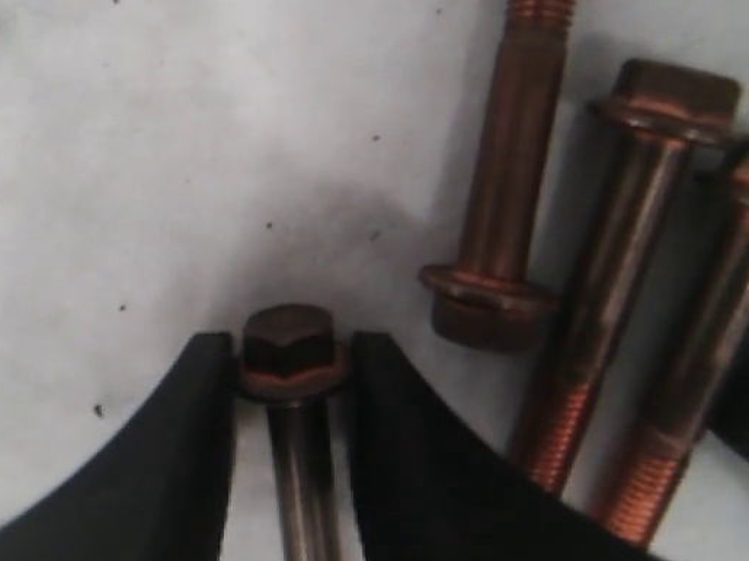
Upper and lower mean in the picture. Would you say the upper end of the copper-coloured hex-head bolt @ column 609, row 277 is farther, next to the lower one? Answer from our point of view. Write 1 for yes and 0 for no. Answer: 0
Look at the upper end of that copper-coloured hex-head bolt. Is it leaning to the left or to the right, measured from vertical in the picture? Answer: right
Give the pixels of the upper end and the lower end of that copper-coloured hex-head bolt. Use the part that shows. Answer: column 690, row 69 and column 531, row 481
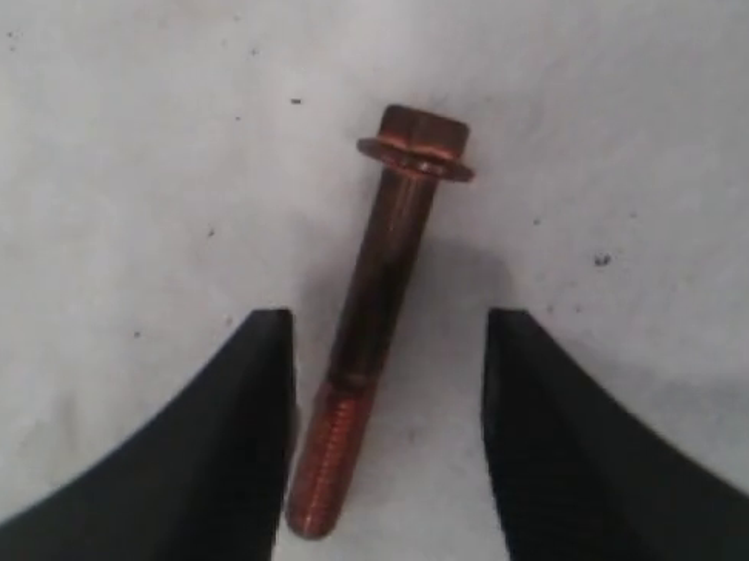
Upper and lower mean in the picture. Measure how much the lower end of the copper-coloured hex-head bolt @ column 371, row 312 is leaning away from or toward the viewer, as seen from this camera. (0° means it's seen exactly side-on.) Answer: 17 degrees away
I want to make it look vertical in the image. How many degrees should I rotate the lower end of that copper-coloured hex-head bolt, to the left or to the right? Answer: turn it 16 degrees right
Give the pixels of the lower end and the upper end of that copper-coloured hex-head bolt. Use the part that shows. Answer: column 307, row 538 and column 428, row 113
